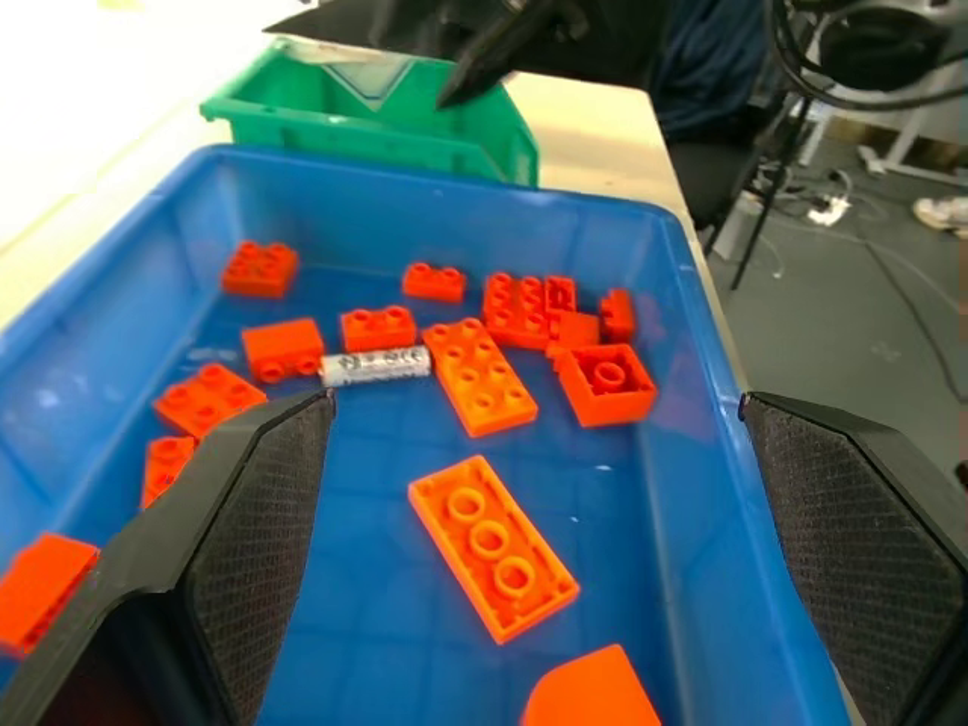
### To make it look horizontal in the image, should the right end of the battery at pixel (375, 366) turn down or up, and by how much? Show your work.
Ends: right (430, 359); left (319, 373)
Result: turn it 7° down

